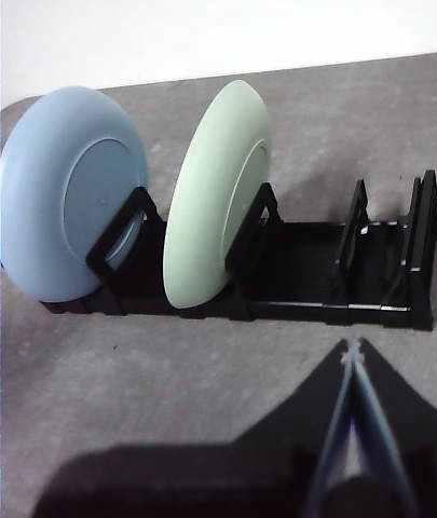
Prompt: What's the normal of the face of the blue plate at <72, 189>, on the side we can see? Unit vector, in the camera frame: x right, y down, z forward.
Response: [0.90, 0.22, -0.36]

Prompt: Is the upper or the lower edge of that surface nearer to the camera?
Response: Upper

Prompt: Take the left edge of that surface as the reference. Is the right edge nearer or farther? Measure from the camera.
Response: Farther

